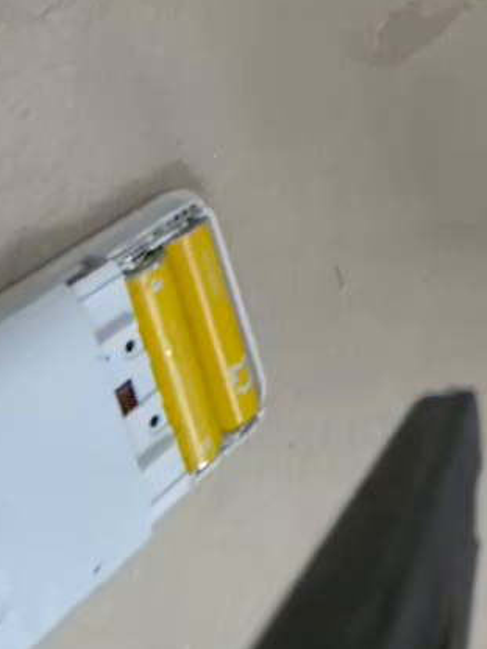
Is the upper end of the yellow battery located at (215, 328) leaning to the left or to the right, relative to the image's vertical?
To the left
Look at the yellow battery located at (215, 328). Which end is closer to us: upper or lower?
The upper end
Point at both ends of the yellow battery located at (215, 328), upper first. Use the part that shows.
(187, 230) and (244, 431)
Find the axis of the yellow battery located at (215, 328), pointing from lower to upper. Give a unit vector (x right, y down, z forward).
(-0.32, -0.86, -0.39)
